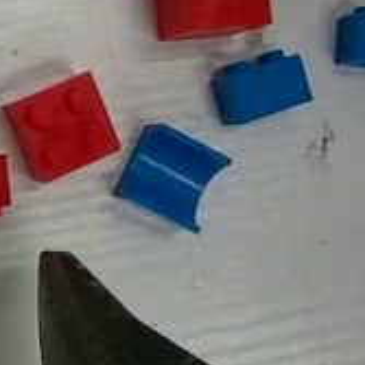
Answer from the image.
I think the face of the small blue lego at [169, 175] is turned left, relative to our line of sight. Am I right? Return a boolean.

false

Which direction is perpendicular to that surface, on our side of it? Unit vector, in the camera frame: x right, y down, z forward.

(0.36, -0.06, -0.93)

